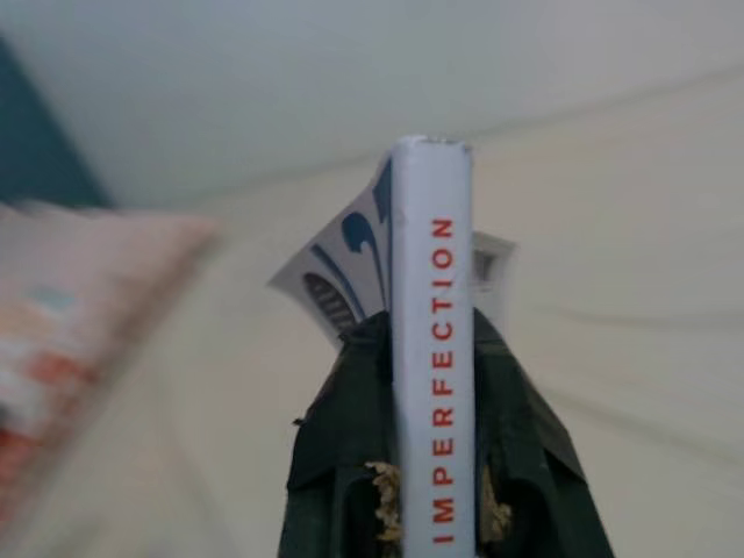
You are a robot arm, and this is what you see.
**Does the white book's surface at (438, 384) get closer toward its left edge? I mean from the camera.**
yes

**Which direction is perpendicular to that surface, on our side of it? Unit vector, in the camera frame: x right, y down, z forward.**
(0.15, -0.09, -0.98)

